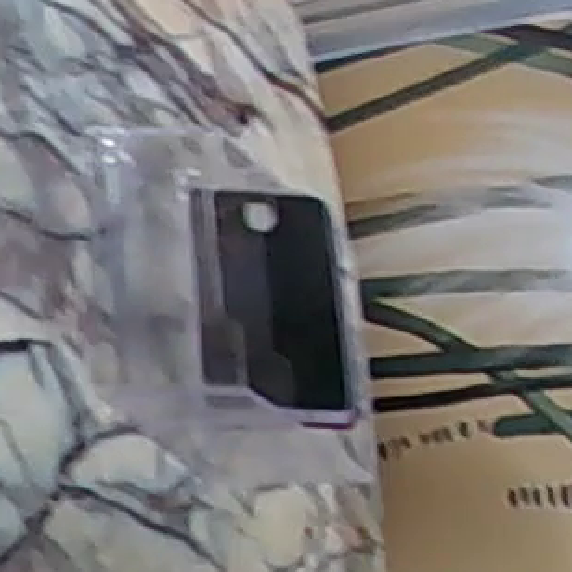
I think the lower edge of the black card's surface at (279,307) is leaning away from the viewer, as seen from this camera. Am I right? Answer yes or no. No.
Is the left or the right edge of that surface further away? The right edge.
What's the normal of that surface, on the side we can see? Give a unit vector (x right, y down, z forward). [0.28, -0.43, -0.86]
